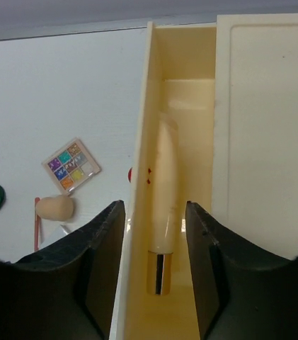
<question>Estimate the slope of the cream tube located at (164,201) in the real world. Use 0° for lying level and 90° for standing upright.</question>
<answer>8°</answer>
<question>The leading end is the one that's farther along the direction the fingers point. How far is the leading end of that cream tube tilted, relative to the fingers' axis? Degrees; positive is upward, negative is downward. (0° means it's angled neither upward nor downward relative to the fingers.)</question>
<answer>33</answer>
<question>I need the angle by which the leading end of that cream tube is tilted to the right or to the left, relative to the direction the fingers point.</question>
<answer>4° to the right</answer>
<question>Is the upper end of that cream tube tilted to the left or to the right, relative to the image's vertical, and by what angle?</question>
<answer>3° to the right</answer>
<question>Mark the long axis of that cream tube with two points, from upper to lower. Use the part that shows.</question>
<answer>(168,114) and (159,294)</answer>
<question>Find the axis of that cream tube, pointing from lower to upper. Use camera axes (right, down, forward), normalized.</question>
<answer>(0.06, -0.99, 0.13)</answer>
